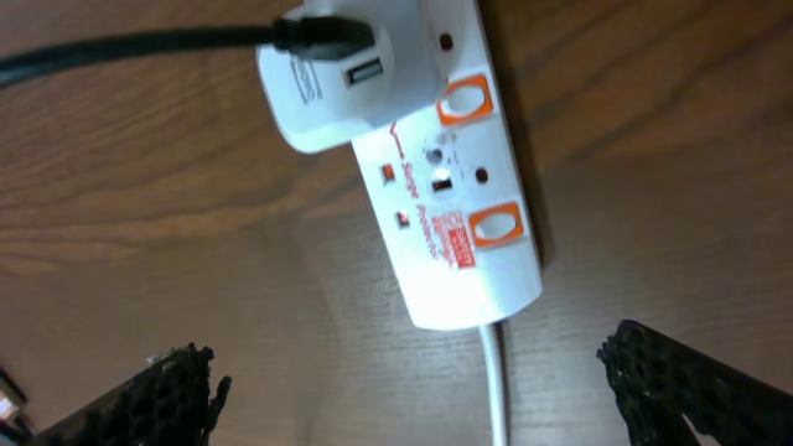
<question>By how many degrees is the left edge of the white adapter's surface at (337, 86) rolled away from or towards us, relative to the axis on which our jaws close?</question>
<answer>Away by 17 deg</answer>
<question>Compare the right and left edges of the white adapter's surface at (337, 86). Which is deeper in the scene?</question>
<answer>Left</answer>
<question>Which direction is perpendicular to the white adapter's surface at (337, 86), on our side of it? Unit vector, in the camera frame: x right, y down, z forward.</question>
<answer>(-0.29, 0.38, -0.88)</answer>
